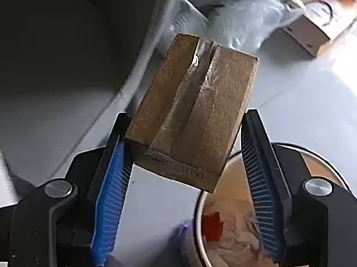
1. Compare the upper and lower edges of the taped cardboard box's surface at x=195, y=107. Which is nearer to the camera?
The lower edge
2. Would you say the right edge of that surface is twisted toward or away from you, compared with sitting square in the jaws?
Away from me
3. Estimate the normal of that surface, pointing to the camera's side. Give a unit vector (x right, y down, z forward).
[0.18, -0.30, -0.94]
